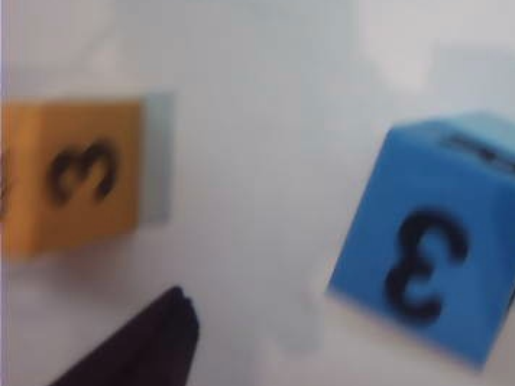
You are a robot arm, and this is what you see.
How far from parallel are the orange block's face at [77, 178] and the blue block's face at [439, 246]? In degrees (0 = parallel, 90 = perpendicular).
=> 89 degrees
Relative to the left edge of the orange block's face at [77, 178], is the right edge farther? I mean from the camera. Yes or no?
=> yes
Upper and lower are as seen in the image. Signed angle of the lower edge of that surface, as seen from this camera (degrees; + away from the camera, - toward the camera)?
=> 8
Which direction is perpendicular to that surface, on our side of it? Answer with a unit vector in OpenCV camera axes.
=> (0.84, 0.10, -0.54)
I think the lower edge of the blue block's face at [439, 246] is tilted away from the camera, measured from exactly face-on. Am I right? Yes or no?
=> yes
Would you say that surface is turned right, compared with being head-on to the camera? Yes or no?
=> no
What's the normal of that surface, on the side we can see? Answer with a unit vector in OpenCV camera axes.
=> (-0.53, 0.10, -0.84)
